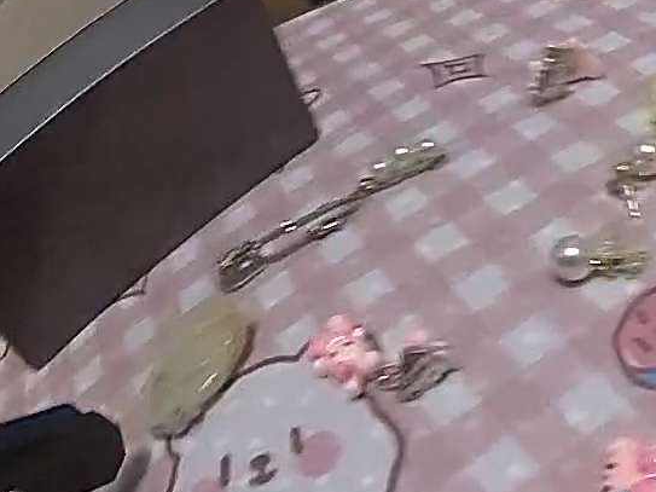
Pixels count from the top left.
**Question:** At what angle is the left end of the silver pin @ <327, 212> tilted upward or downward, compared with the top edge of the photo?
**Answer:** 32 deg downward.

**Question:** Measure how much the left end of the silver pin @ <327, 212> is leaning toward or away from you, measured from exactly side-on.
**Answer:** 5 deg away from me.

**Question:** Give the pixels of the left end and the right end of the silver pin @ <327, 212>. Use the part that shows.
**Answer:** <219, 284> and <440, 145>

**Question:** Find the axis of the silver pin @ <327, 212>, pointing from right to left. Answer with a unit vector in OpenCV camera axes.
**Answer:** [-0.85, 0.51, 0.10]

